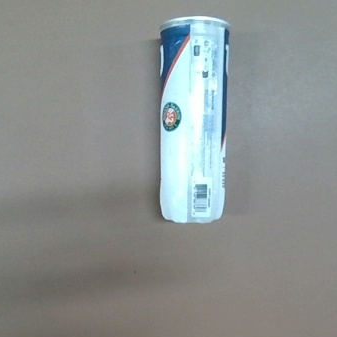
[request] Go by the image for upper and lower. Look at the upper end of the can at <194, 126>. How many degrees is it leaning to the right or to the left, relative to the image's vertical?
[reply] To the right by 1 degree
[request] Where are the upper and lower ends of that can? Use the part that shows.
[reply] <196, 16> and <192, 222>
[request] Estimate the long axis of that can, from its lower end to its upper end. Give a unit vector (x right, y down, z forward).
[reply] [0.01, -1.00, -0.06]
